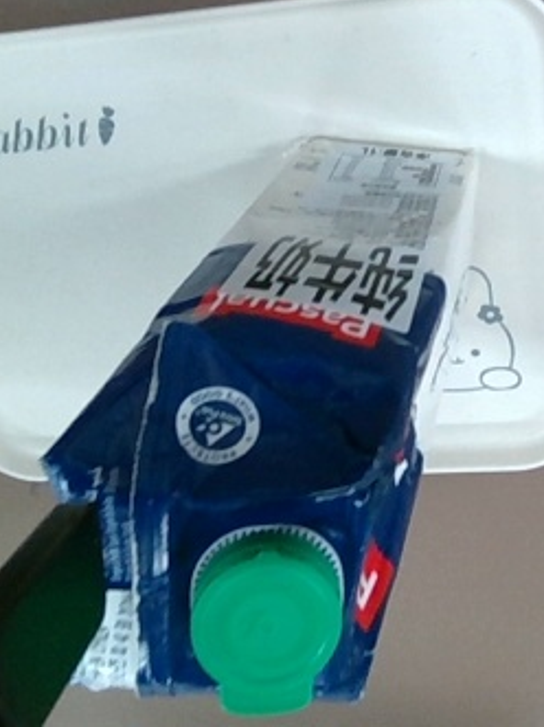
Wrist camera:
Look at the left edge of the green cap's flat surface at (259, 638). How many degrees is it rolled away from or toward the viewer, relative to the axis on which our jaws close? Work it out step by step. Normal (right, down, forward): [-0.28, 0.19, -0.94]
Line between the fingertips: [0.99, 0.00, -0.15]
Result: Away by 8°.
